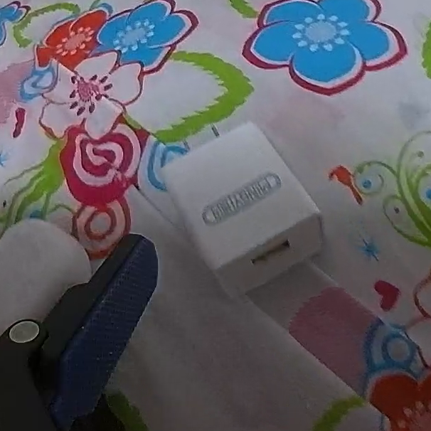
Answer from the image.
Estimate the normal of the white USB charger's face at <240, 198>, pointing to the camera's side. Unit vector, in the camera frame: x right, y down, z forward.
(-0.29, -0.47, -0.83)
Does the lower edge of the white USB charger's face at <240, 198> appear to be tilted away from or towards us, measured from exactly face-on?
towards
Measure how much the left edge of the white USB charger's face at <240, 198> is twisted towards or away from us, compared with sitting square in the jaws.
away by 6°
